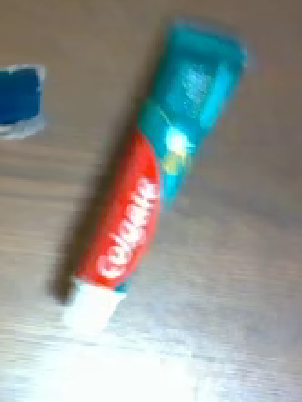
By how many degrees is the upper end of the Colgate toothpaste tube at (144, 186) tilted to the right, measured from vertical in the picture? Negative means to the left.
25
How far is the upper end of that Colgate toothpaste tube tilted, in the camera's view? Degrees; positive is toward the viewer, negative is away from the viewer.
-2
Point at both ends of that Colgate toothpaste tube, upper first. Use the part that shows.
(217, 30) and (77, 328)
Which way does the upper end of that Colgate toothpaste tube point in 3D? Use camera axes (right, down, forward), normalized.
(0.39, -0.92, 0.01)
